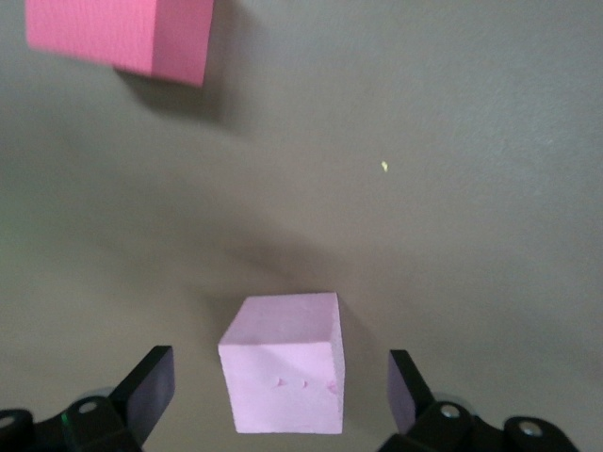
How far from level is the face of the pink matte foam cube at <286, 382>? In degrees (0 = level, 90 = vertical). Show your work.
Normal (right, down, forward): (-0.13, 0.22, -0.97)
Up: (-0.13, 0.27, -0.96)
Result: 3 degrees

